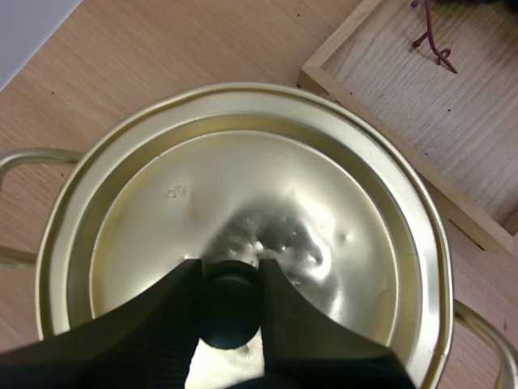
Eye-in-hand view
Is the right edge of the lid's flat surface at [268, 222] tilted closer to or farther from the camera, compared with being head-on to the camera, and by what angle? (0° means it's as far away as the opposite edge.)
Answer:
5° closer to the camera
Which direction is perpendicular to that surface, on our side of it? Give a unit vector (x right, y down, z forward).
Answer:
x=-0.12, y=-0.02, z=-0.99
